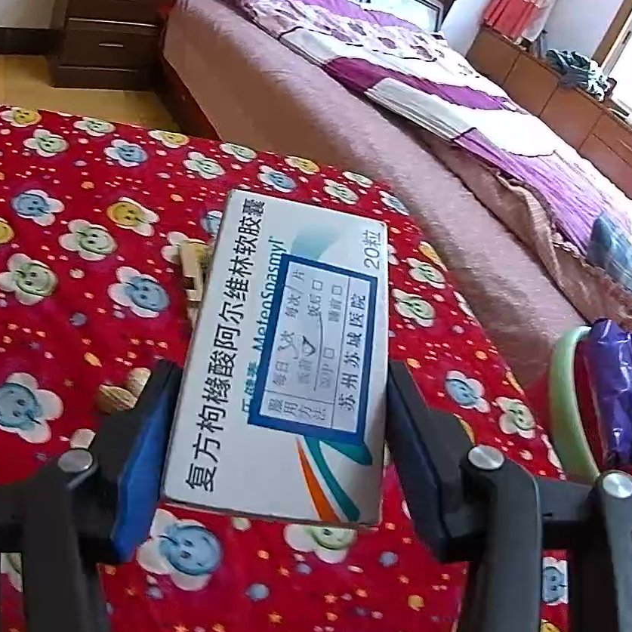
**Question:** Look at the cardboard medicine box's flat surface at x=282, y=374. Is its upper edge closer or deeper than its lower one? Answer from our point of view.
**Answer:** Deeper

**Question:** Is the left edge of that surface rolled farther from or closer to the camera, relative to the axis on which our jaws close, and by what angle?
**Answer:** Closer to the camera by 9°

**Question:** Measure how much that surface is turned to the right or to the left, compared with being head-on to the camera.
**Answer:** To the right by 10°

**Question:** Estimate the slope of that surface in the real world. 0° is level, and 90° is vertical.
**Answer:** 19°

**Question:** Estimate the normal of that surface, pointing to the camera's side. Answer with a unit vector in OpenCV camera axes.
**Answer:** (0.23, -0.46, -0.86)

